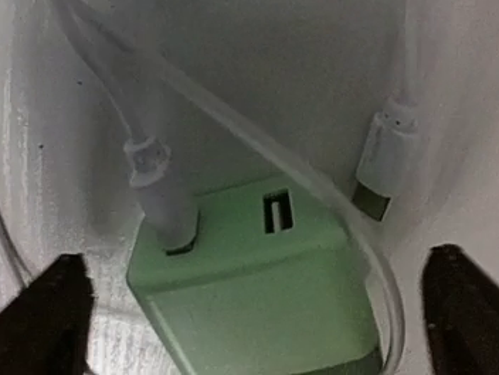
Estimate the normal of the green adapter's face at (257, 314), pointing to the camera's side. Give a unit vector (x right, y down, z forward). x=-0.03, y=0.50, z=-0.87
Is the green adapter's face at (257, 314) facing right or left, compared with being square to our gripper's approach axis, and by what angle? Left by 1°.
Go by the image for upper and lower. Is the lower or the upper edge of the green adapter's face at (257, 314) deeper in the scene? Lower.
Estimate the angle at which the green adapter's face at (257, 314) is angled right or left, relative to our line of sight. Left by 1°.
